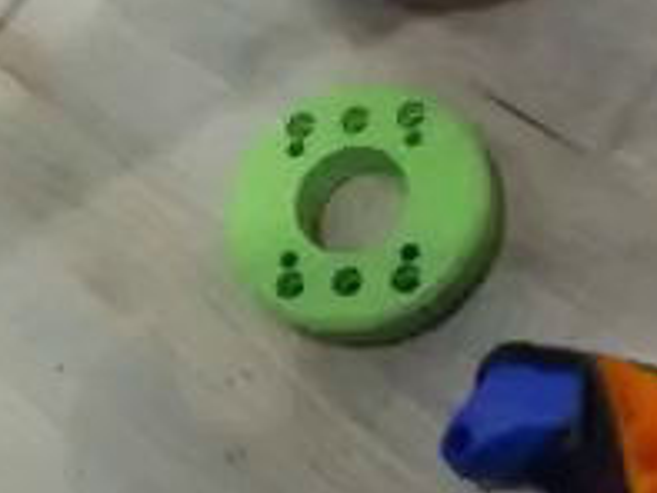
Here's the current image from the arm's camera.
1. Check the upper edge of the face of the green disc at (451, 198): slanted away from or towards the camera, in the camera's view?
away from the camera
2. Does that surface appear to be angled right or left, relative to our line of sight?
left
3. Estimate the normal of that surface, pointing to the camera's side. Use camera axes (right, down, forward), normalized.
(-0.29, -0.37, -0.88)
